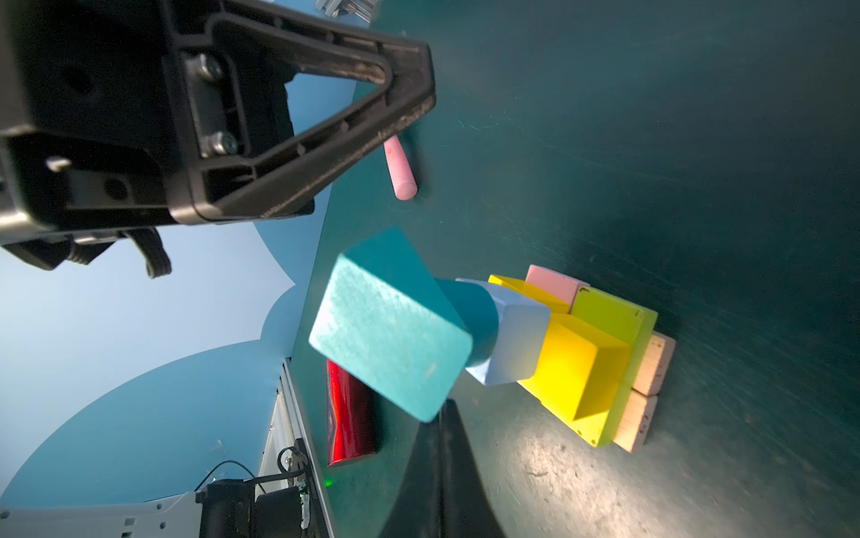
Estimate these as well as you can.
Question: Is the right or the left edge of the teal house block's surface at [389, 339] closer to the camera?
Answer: right

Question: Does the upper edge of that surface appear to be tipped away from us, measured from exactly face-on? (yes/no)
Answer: no

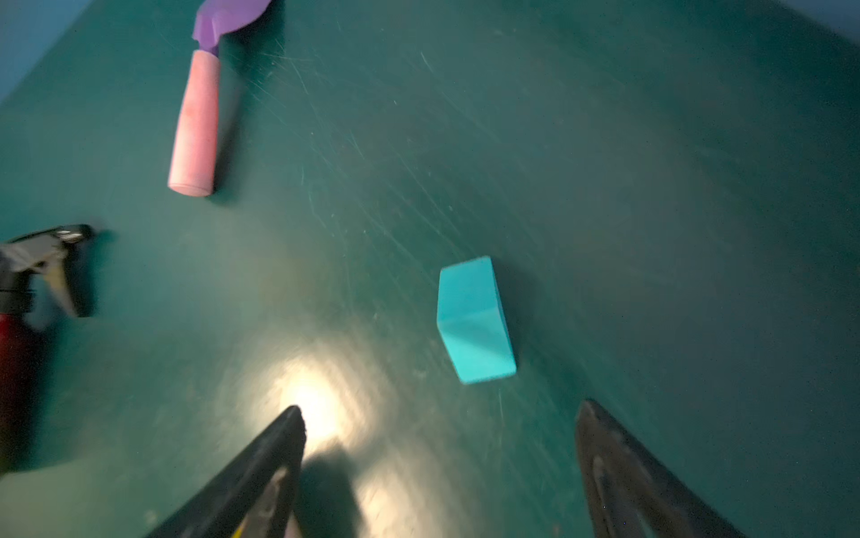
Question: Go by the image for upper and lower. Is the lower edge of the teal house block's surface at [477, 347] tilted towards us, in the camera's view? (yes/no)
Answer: no

